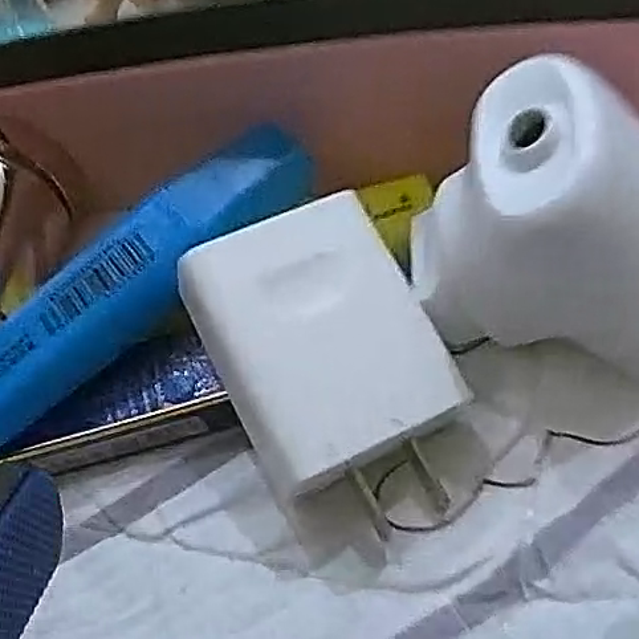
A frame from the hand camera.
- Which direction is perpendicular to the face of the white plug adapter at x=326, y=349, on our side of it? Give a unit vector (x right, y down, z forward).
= x=0.10, y=-0.41, z=-0.91
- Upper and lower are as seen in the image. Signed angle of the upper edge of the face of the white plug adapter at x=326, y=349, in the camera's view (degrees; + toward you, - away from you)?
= -22
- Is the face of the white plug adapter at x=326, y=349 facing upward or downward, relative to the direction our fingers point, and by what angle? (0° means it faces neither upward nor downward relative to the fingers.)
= Upward by 44 degrees.
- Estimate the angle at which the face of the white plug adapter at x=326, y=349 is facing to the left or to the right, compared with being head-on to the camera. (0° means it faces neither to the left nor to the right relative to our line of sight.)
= To the right by 7 degrees.
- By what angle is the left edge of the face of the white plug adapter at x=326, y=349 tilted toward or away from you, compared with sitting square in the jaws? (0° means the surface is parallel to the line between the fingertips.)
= Toward me by 8 degrees.
